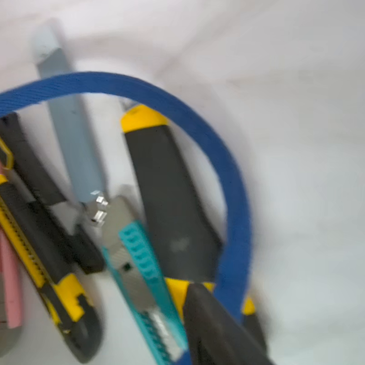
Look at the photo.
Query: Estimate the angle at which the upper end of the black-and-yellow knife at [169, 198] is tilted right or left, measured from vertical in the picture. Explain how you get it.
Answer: Ends: upper [140, 103]; lower [203, 311]
Result: Left by 17°.
